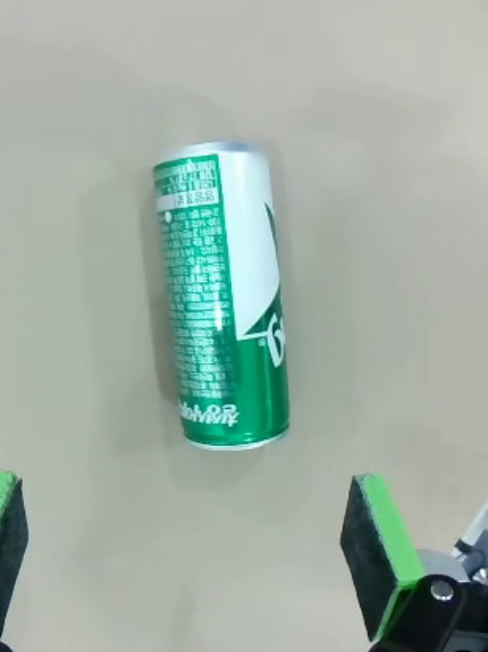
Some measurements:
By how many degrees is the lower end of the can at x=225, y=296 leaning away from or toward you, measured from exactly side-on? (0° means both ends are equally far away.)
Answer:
Away from me by 5°
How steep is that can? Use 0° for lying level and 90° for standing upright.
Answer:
1°
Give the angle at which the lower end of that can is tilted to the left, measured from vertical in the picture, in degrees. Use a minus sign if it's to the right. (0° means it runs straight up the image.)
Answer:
-5
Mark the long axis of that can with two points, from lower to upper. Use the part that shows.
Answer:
x=236, y=449 and x=211, y=142
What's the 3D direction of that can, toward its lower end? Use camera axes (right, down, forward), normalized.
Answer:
x=0.07, y=0.99, z=0.14
